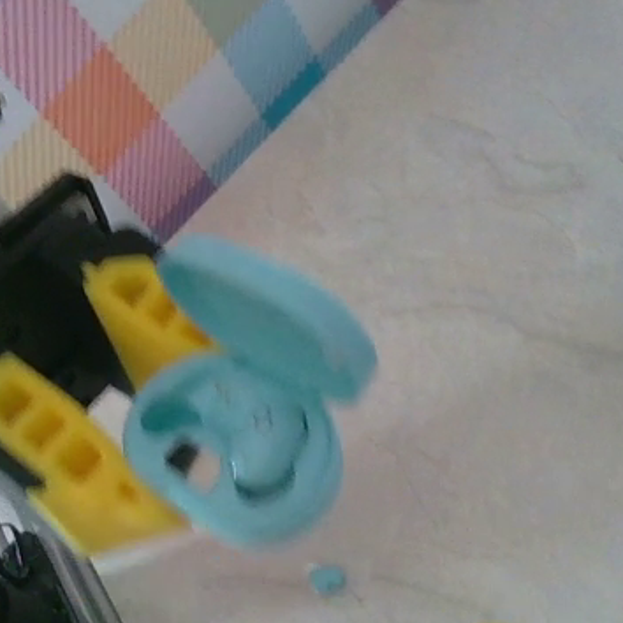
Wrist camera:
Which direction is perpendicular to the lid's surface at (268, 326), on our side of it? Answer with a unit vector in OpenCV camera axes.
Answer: (-0.58, 0.66, -0.47)
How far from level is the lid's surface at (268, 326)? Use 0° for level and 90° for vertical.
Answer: 77 degrees
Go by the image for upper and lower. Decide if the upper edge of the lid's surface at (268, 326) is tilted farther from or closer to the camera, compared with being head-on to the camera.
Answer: closer to the camera
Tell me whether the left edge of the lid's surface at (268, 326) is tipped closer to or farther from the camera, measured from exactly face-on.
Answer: farther from the camera
